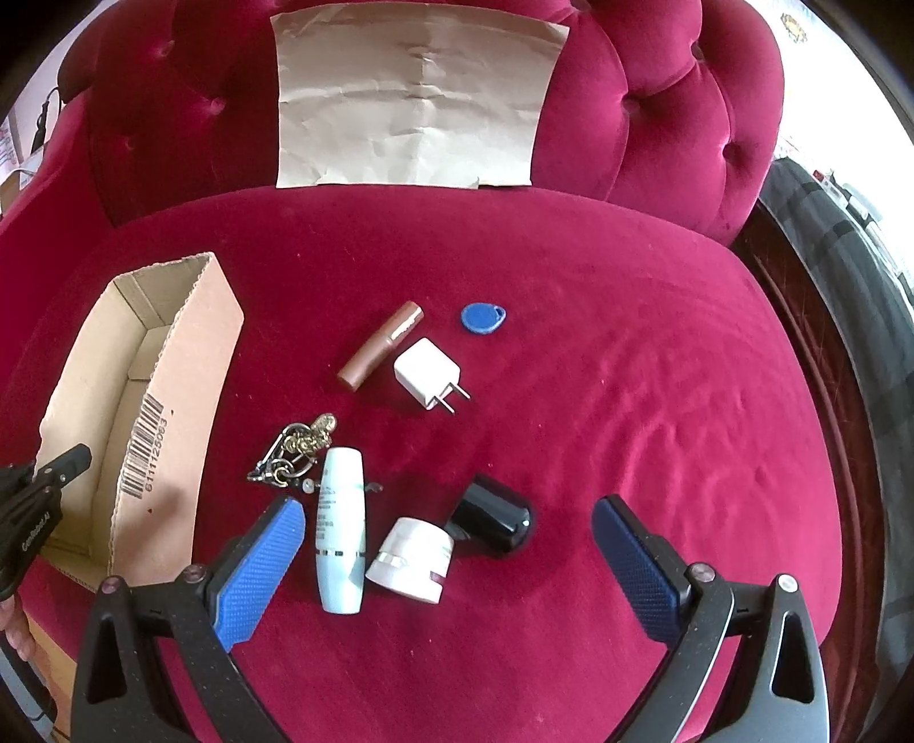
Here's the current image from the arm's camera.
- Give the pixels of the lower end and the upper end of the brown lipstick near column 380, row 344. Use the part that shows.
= column 343, row 384 and column 418, row 305
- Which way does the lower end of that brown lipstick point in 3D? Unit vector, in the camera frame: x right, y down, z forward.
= (-0.57, 0.70, -0.44)
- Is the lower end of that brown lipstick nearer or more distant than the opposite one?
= Nearer
